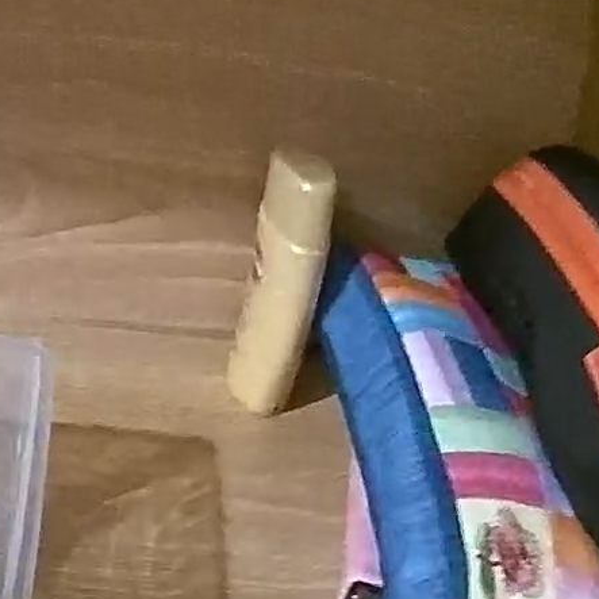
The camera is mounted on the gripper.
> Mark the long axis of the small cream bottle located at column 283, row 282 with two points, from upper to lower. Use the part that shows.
column 307, row 152 and column 250, row 410
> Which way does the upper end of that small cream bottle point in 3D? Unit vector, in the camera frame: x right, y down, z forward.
x=0.24, y=-0.83, z=-0.50
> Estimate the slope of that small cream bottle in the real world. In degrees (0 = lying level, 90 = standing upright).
89 deg.
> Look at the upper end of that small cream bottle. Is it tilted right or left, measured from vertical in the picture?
Right.
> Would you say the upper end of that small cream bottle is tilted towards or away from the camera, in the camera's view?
Towards.
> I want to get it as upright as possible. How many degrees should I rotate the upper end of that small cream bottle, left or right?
0 deg.
